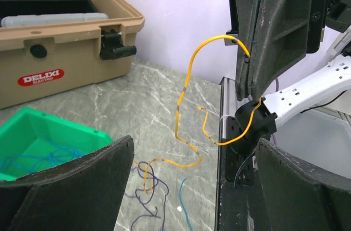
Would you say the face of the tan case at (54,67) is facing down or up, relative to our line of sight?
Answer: down
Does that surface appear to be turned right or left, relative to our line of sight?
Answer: right
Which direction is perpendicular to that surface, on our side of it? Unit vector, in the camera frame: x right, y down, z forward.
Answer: x=0.60, y=0.73, z=-0.32
